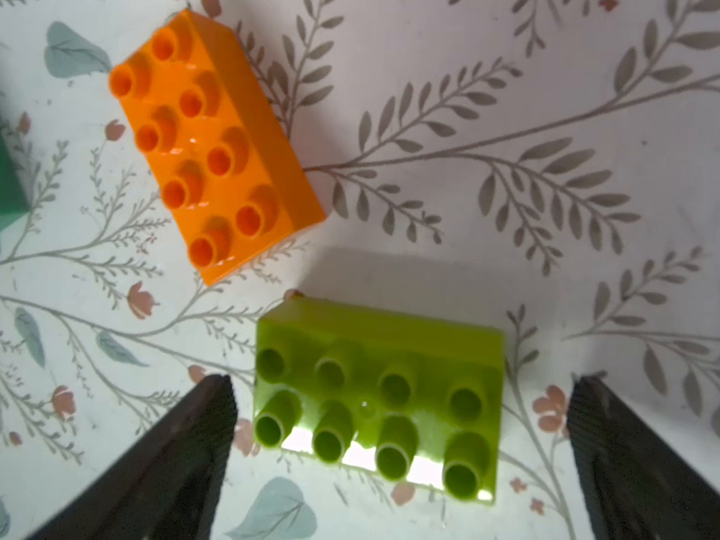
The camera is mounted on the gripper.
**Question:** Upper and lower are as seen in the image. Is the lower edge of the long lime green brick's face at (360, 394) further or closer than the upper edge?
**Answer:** Further.

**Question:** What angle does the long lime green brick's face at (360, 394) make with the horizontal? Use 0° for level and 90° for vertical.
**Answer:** 3 deg.

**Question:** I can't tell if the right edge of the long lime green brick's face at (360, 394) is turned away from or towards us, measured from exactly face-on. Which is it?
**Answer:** Towards.

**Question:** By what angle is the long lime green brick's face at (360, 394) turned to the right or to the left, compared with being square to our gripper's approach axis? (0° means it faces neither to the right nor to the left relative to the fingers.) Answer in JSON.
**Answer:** {"direction": "left", "degrees": 13}

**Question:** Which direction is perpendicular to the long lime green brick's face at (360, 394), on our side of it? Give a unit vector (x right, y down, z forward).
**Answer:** [-0.31, 0.20, -0.93]

